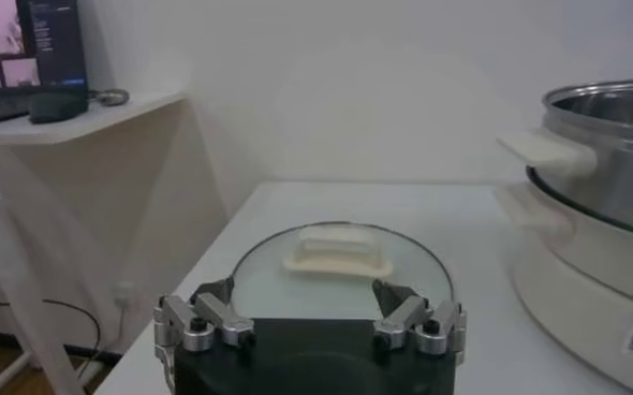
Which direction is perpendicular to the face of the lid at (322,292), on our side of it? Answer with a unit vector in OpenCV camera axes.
(-0.06, -0.90, -0.43)

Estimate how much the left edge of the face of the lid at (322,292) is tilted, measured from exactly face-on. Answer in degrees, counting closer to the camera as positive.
-4

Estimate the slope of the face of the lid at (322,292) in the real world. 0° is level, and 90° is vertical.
1 degree

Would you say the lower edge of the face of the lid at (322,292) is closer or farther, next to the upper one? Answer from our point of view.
closer

